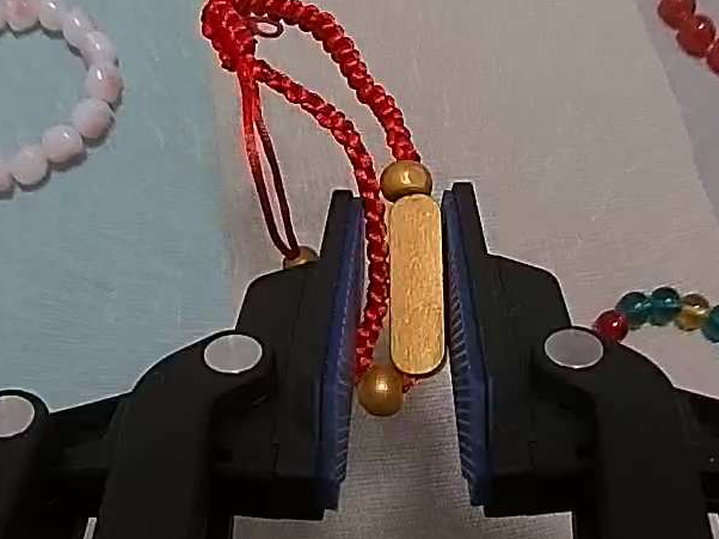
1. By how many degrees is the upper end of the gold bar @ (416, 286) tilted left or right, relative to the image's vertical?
2 deg left
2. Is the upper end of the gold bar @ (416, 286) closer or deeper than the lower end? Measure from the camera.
Deeper
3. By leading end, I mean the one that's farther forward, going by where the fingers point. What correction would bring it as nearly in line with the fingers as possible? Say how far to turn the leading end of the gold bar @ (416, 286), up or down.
Turn it 30 deg down
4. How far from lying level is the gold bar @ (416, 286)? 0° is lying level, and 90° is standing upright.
6 deg
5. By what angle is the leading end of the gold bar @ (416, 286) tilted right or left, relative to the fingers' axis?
1 deg left
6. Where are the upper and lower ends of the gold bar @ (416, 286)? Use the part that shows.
(413, 195) and (419, 378)
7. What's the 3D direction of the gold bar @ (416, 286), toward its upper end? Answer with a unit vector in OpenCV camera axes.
(0.01, -0.89, 0.46)
